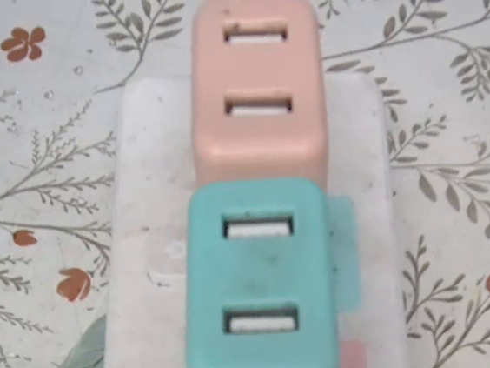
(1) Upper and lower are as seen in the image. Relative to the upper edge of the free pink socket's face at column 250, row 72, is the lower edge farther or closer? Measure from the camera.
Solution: Closer
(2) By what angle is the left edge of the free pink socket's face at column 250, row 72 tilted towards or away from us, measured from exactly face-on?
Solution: 4 deg away
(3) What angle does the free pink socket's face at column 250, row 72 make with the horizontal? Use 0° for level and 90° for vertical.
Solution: 1 deg
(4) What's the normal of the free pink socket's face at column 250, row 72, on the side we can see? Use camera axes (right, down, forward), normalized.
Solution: [-0.05, -0.71, -0.70]
